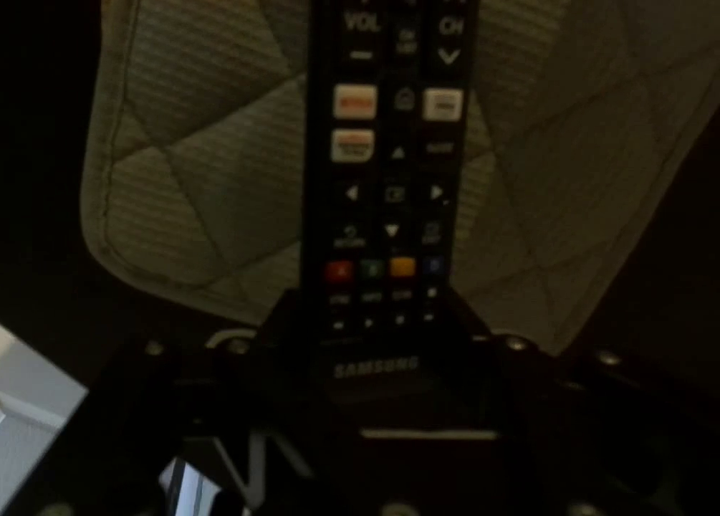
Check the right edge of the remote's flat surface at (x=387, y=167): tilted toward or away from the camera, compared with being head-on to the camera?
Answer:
away
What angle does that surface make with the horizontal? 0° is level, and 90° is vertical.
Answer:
11°
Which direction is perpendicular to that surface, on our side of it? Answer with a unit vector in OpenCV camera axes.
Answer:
(0.35, 0.27, -0.90)
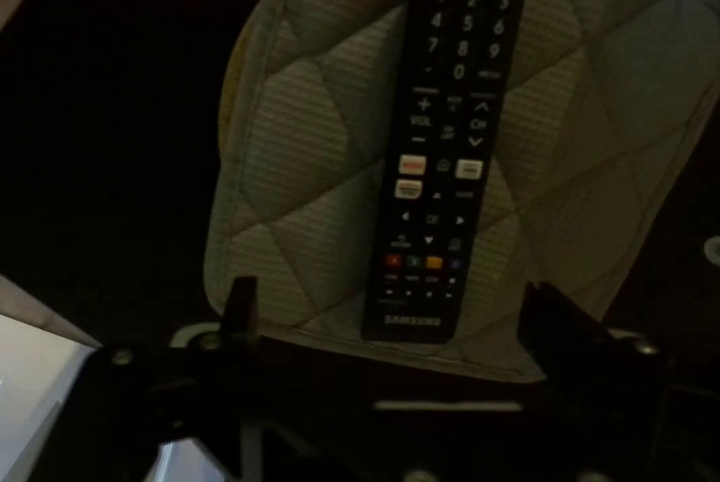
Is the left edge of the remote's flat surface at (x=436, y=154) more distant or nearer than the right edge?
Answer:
nearer
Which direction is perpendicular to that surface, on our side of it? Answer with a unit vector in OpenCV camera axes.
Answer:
(0.18, 0.30, -0.94)
